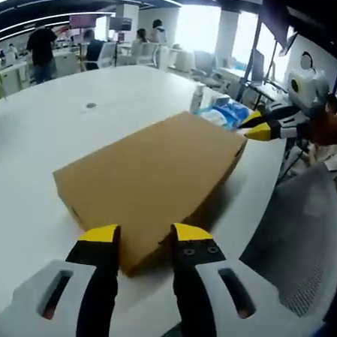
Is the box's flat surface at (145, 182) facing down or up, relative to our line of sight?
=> up
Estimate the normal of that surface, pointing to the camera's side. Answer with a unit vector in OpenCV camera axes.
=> (0.14, -0.70, -0.70)
